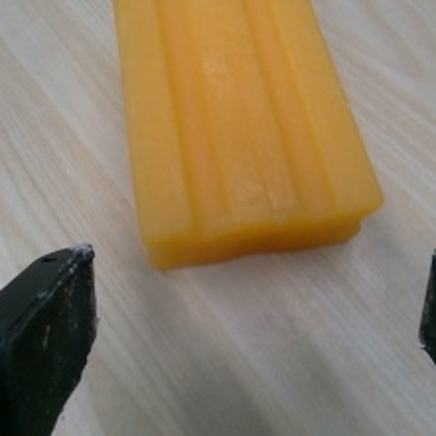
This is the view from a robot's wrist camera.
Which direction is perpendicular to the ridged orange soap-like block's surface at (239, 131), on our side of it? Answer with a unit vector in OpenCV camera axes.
[0.05, -0.39, -0.92]
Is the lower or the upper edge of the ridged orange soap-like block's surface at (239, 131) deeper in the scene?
upper
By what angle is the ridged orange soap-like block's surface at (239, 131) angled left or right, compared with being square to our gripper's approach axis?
3° right
